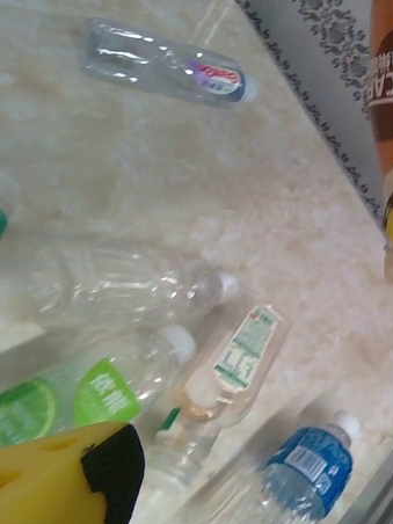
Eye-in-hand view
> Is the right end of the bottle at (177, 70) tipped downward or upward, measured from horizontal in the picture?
down
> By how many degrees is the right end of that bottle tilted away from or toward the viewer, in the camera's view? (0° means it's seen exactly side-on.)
away by 17 deg
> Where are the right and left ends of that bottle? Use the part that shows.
(257, 92) and (84, 43)
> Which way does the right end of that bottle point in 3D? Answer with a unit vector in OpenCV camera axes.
x=0.94, y=0.02, z=0.34
